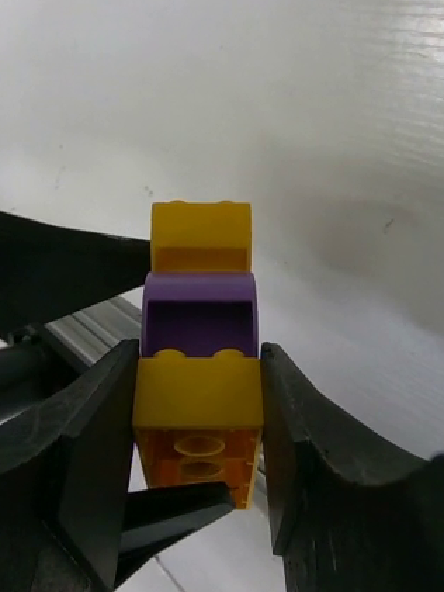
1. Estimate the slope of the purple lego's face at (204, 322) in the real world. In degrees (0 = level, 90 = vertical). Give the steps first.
Normal (right, down, forward): [0.04, -0.22, -0.97]
Up: [-0.77, 0.23, -0.60]
Result: 60 deg.
